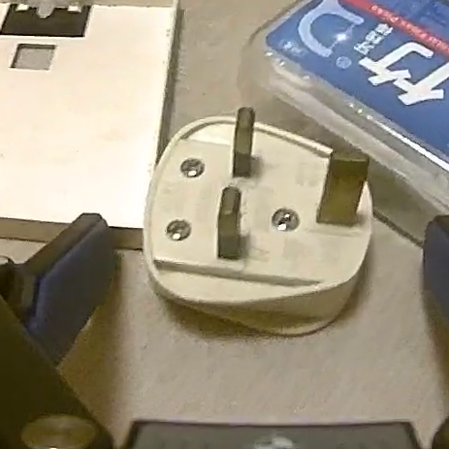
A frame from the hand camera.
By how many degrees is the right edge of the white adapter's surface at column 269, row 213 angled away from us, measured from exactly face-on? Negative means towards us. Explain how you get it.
Normal (right, down, forward): [0.04, -0.51, -0.86]
Result: 6
